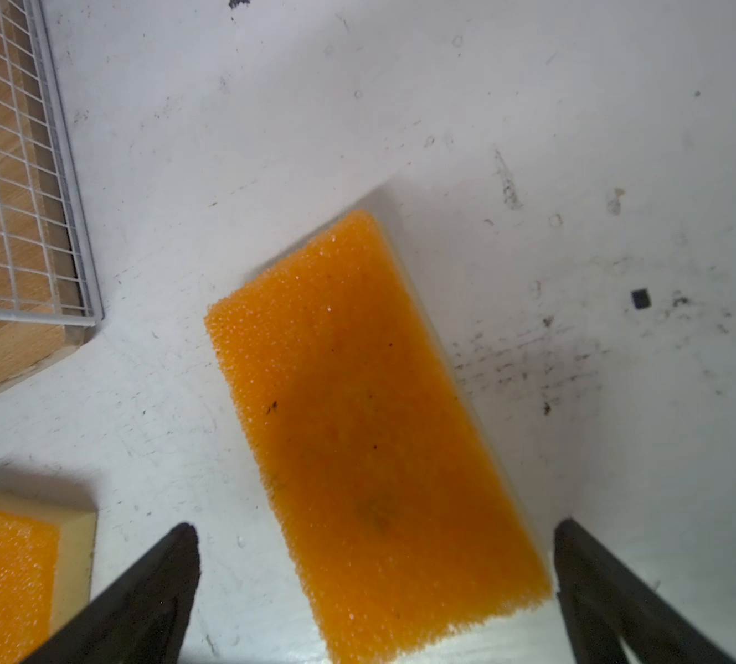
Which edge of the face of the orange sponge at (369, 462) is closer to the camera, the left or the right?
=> Right
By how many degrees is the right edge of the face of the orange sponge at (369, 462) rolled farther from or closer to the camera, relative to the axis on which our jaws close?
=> Closer by 15 degrees
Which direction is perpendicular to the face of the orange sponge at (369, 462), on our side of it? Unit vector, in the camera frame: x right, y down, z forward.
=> x=-0.27, y=-0.11, z=-0.96
